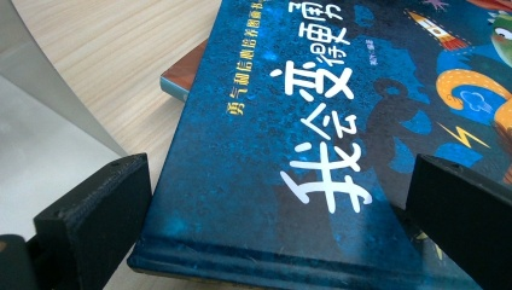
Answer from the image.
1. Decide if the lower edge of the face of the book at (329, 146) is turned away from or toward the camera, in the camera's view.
toward the camera
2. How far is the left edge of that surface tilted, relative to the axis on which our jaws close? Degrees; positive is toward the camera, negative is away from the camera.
5
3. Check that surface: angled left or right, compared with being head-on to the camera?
right
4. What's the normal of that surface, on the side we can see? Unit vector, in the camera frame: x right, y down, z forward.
(0.09, -0.54, -0.84)
